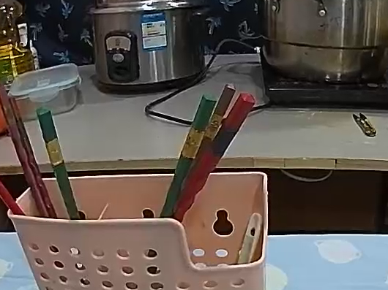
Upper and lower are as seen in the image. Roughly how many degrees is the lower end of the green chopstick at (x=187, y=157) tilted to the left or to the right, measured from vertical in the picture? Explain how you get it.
Ends: lower (x=165, y=218); upper (x=210, y=96)
Result: to the left by 21°
